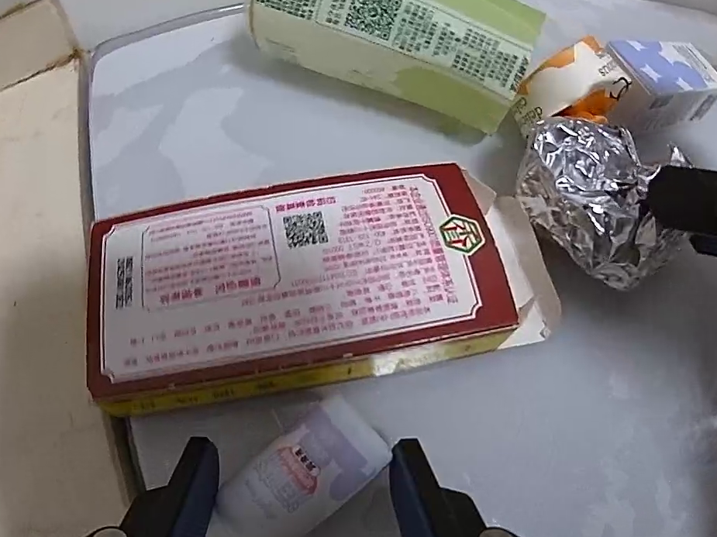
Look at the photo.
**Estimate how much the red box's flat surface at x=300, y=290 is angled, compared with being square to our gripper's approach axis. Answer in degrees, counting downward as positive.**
-34

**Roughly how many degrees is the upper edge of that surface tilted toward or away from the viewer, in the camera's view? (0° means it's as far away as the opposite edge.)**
Away from the viewer by 23 degrees

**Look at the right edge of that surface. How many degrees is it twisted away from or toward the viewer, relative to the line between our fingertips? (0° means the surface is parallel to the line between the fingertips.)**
Toward the viewer by 1 degree

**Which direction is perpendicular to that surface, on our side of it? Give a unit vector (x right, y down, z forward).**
x=0.09, y=-0.43, z=-0.90

